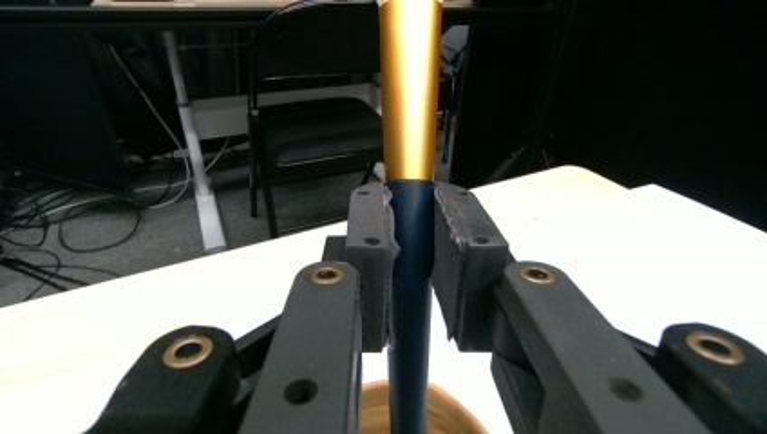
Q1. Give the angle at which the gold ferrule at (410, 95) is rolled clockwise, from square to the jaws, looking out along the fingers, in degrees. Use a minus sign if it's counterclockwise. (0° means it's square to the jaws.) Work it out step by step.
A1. Ends: upper (412, 0); lower (408, 180)
Axis, lower to upper (right, down, forward): (0.02, -0.99, -0.11)
Fingers: (0.00, -0.30, 0.95)
Result: 1

